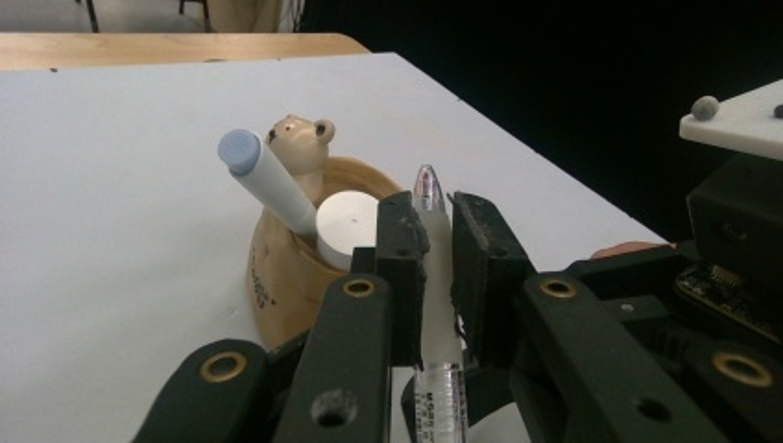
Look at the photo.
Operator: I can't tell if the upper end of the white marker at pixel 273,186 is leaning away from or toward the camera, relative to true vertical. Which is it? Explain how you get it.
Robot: Ends: upper 225,134; lower 317,235
Axis, lower to upper (right, down, forward): x=-0.12, y=-0.35, z=-0.93
Up: x=0.33, y=-0.70, z=-0.63
Result: Toward the camera.
